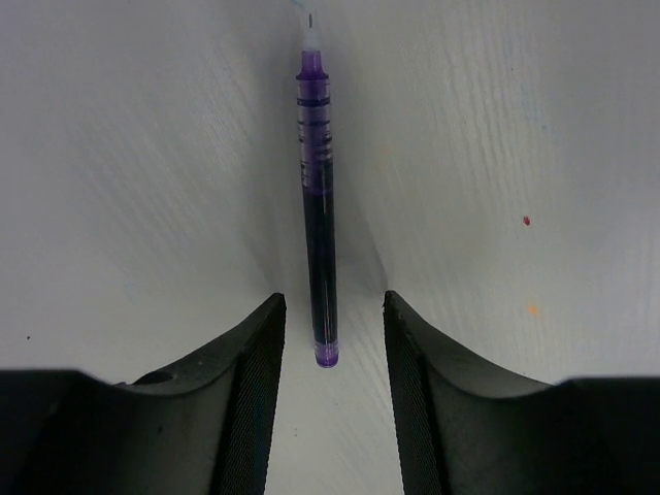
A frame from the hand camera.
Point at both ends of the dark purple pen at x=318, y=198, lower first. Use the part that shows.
x=327, y=367 and x=309, y=12
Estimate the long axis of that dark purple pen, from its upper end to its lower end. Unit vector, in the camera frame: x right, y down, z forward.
(0.03, 0.86, 0.50)
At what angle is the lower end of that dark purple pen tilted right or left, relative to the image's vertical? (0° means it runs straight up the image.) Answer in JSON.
{"direction": "right", "degrees": 3}
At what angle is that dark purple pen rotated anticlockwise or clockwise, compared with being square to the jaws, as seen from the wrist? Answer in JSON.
{"direction": "anticlockwise", "degrees": 1}
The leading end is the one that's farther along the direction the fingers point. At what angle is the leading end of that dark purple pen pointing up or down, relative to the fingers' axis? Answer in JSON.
{"direction": "up", "degrees": 70}
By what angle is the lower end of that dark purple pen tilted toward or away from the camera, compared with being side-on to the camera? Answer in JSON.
{"direction": "away", "degrees": 28}
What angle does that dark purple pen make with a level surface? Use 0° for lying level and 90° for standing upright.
1°
